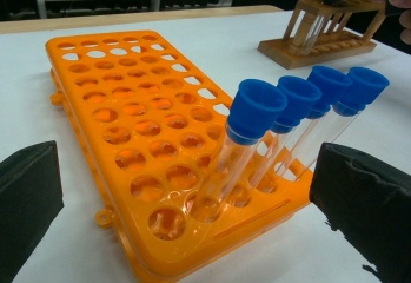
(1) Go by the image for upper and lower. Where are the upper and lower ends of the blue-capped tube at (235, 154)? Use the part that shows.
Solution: (267, 83) and (203, 223)
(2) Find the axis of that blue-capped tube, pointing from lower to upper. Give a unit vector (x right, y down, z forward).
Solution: [0.18, -0.63, -0.76]
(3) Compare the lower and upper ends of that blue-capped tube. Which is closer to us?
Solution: The upper end.
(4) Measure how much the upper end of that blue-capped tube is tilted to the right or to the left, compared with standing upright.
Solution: 1° to the left.
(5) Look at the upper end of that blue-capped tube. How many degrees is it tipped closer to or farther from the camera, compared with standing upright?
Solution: 8° closer to the camera.
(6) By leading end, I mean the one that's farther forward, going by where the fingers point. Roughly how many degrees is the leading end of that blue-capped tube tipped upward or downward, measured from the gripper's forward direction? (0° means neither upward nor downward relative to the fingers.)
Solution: 57° downward.
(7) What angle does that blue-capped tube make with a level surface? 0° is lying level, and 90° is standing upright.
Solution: 82°.
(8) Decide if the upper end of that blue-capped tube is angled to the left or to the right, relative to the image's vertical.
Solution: To the right.
